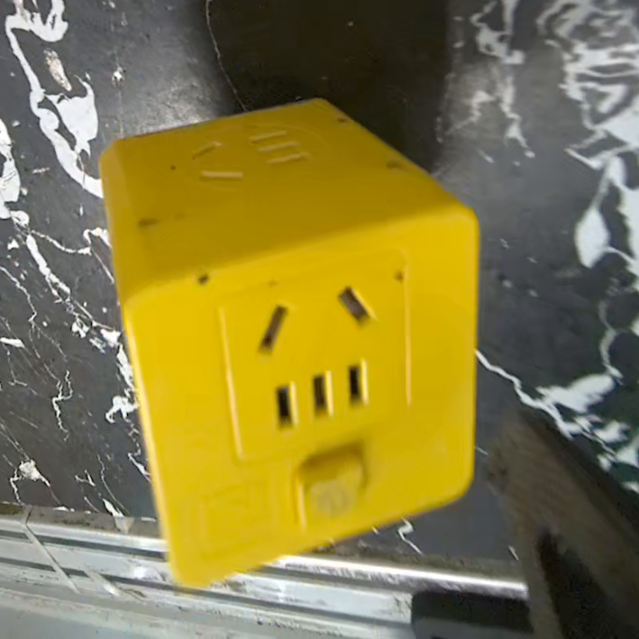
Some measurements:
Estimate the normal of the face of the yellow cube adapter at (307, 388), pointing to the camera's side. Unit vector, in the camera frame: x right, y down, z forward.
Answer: x=0.35, y=0.49, z=-0.80
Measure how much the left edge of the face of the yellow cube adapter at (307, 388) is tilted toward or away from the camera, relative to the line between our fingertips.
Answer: Toward by 13°
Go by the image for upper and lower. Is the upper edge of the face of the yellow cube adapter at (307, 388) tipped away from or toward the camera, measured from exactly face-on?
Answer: Toward
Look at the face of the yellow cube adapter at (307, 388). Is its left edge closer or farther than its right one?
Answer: Closer
